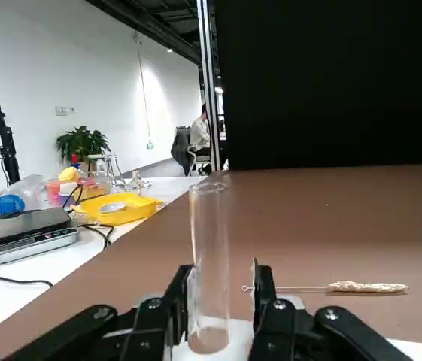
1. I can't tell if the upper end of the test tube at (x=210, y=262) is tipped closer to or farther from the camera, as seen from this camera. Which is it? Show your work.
Ends: upper (x=210, y=182); lower (x=210, y=353)
Axis, lower to upper (right, down, forward): x=0.00, y=-0.99, z=-0.17
Result: closer to the camera
